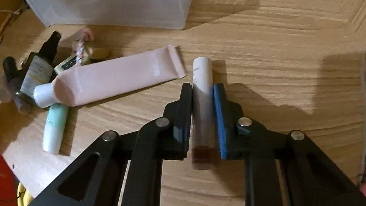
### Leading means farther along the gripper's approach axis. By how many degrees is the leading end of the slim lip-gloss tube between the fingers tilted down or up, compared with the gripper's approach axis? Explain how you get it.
Ends: upper 202,56; lower 205,169
Axis, lower to upper (right, down, forward): [0.03, -0.95, 0.32]
Fingers: [0.09, -0.55, 0.83]
Result: up by 38 degrees

